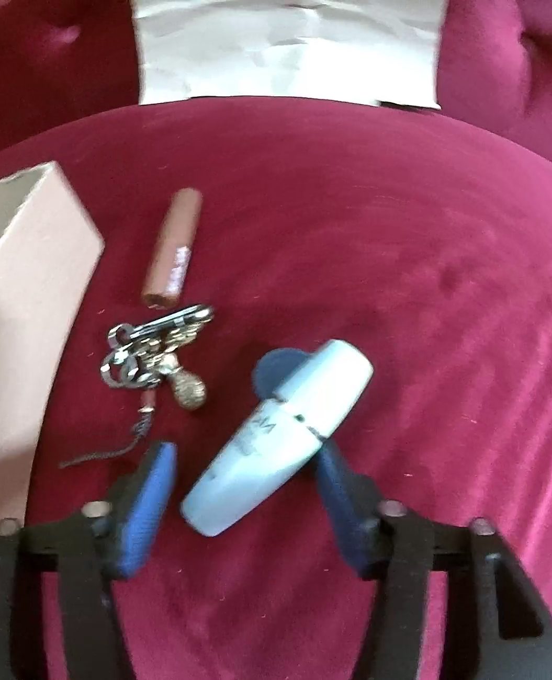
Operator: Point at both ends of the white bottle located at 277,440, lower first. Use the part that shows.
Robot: 193,528 and 355,348
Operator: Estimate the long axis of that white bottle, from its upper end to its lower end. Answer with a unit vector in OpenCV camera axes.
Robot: x=-0.65, y=0.73, z=-0.20
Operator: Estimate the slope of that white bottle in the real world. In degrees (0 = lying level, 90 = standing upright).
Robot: 5 deg.
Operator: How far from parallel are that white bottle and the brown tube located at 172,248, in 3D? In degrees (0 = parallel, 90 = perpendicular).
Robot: 39 deg.
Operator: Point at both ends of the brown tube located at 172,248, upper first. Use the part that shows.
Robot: 188,187 and 159,309
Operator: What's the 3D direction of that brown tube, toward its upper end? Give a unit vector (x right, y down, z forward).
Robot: x=0.04, y=-0.93, z=0.37
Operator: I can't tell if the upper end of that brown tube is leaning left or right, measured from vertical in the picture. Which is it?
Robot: Right.
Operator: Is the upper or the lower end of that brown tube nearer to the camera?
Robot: The lower end.
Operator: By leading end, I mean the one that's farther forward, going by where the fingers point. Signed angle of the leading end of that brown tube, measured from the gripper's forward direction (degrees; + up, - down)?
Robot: 58
